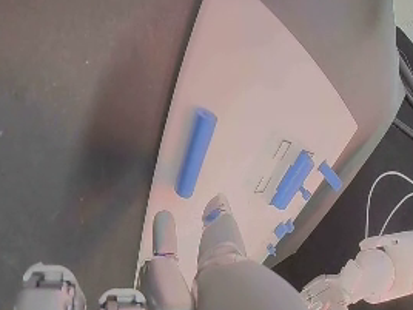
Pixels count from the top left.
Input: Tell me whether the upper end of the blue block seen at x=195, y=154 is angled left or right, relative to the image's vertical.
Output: Right
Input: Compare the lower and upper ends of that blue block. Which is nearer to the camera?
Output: The upper end
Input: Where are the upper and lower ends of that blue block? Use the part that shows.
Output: x=209, y=111 and x=182, y=197
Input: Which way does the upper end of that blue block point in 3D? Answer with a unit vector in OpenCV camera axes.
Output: (0.36, -0.85, -0.38)
